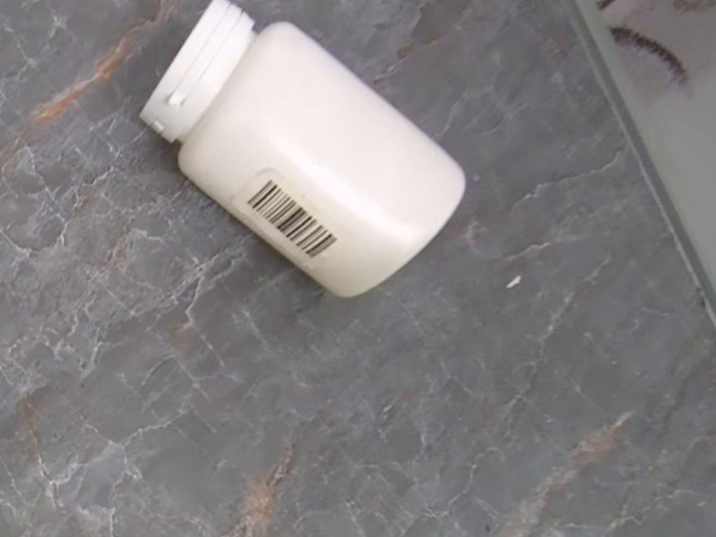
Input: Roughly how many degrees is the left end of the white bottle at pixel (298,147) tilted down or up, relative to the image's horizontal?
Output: up by 40°
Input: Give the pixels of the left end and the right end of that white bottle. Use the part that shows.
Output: (180,49) and (420,249)
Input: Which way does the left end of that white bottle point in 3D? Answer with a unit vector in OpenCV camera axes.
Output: x=-0.70, y=-0.65, z=-0.28
